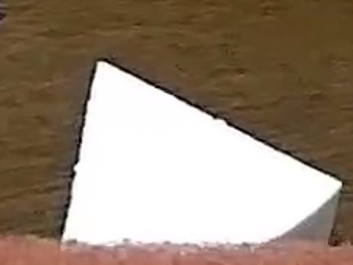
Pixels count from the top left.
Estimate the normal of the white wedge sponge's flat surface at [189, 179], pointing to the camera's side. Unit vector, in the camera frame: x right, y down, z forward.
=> [0.05, -0.70, -0.71]
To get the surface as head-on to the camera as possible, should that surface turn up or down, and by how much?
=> Turn it down by 43°
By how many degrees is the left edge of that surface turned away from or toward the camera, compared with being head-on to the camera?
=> Toward by 5°
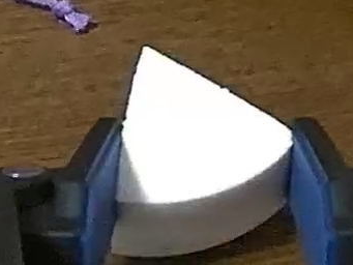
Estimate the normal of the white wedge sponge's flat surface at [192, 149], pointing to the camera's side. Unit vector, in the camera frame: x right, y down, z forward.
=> [-0.01, -0.75, -0.66]
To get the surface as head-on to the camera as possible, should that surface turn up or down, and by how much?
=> Turn it down by 48°
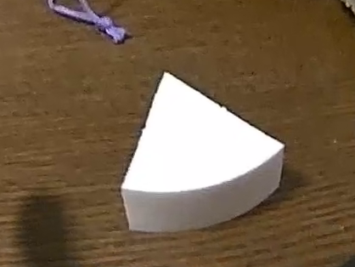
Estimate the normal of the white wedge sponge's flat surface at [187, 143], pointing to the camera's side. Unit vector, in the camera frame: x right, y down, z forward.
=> [-0.05, -0.63, -0.78]
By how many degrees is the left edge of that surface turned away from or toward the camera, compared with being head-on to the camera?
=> Away by 3°
